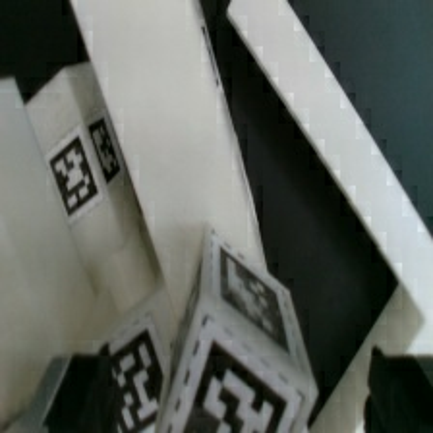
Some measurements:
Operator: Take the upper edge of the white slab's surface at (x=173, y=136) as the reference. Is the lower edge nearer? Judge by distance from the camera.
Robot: no
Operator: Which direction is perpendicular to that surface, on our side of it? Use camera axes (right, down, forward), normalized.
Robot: x=-0.04, y=0.29, z=-0.96
